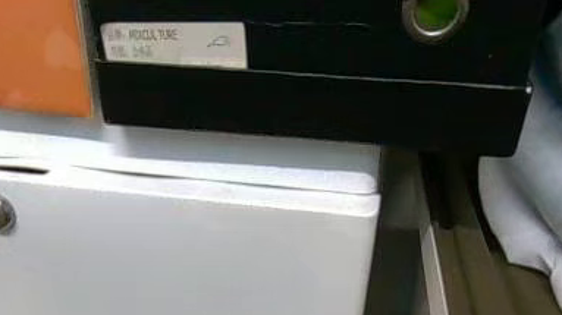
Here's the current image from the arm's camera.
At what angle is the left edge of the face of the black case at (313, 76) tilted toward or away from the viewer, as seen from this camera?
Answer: 8 degrees away
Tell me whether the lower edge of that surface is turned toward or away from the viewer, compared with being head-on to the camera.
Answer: Away
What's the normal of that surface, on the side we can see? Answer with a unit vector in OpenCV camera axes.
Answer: [-0.17, 0.39, -0.91]
